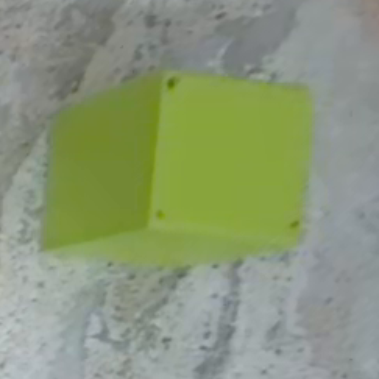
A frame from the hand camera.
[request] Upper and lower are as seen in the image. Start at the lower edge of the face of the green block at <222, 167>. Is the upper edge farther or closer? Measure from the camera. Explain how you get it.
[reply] Normal (right, down, forward): (0.65, -0.14, -0.75)
Result: farther
